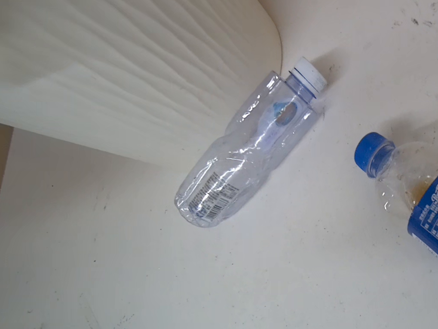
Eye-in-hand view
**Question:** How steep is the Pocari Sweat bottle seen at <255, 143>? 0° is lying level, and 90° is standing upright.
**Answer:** 0 degrees

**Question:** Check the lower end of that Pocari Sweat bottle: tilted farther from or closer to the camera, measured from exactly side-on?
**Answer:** Farther

